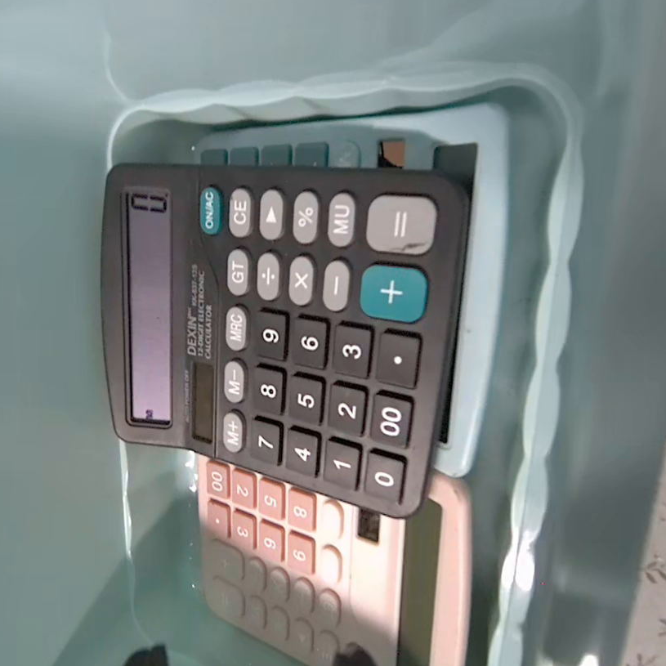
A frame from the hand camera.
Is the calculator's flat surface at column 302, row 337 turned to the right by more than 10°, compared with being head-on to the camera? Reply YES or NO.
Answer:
NO
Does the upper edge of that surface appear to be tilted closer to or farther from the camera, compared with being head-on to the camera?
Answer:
Closer.
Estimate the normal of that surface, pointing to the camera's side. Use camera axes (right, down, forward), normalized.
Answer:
[-0.34, 0.18, -0.92]
